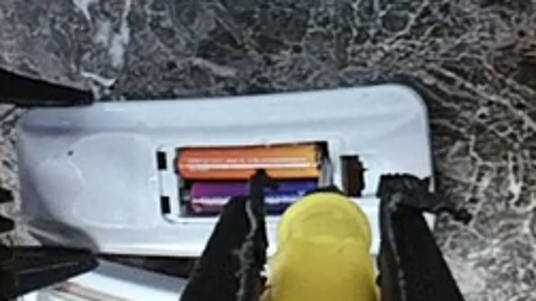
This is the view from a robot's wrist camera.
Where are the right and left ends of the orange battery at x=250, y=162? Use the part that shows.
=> x=322, y=158 and x=177, y=164
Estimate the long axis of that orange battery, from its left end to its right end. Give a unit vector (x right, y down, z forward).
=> [0.97, -0.05, -0.23]
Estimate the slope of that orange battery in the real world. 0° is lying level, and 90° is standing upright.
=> 13 degrees
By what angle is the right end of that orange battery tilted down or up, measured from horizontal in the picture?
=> Up by 2 degrees
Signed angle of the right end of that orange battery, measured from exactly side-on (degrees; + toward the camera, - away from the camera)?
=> 15
